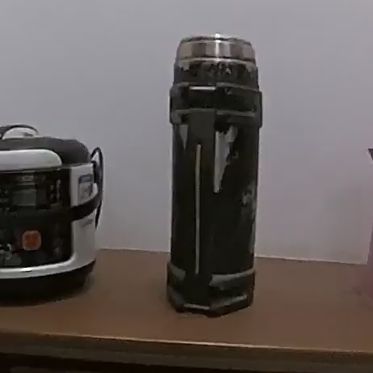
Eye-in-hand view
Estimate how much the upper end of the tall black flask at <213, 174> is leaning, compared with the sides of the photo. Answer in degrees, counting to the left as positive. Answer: -1
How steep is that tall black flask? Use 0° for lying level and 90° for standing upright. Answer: 88°.
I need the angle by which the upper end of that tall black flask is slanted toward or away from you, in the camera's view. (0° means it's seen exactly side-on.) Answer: 3° toward.
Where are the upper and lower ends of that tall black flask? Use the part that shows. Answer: <212, 35> and <208, 315>
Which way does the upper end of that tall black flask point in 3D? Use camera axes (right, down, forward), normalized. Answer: x=0.02, y=-1.00, z=-0.07
